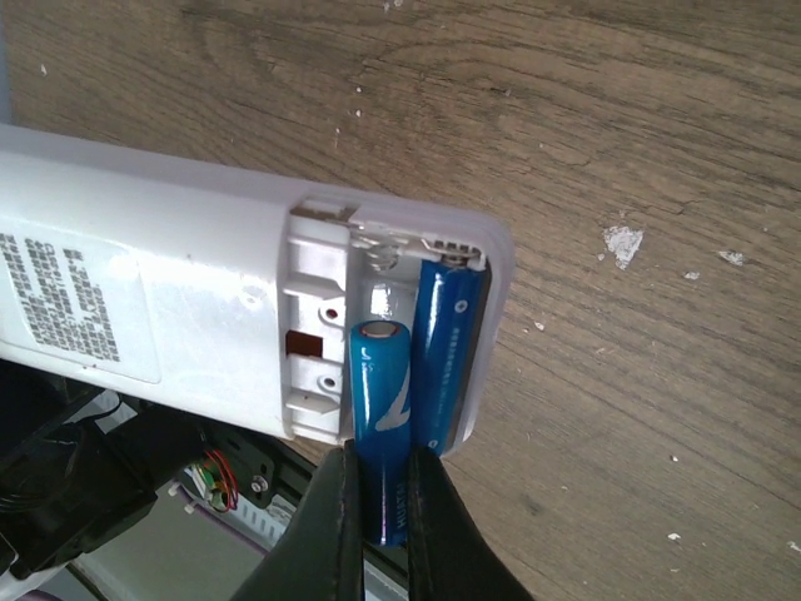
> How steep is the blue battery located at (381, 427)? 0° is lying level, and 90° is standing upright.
1 degree
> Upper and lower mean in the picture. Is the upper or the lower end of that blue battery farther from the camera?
the lower end
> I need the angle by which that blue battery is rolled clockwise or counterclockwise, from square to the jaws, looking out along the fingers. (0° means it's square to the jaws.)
counterclockwise by 2 degrees
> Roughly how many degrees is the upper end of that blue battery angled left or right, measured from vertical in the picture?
left by 4 degrees
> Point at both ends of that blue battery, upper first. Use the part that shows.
(374, 320) and (388, 545)
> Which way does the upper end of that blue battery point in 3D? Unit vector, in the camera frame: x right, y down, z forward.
x=-0.04, y=-0.94, z=-0.33
